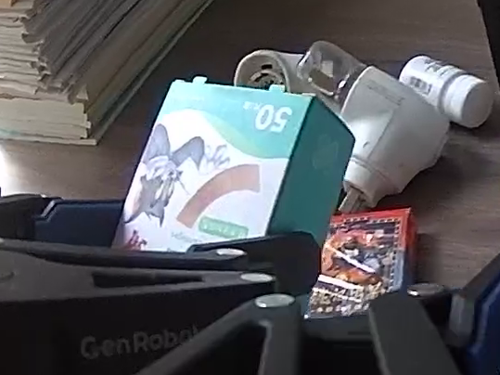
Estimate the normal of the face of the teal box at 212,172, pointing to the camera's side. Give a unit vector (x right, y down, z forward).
x=-0.57, y=-0.39, z=-0.73
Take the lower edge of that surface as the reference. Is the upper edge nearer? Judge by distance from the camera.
nope
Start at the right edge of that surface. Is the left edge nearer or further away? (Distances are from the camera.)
further away
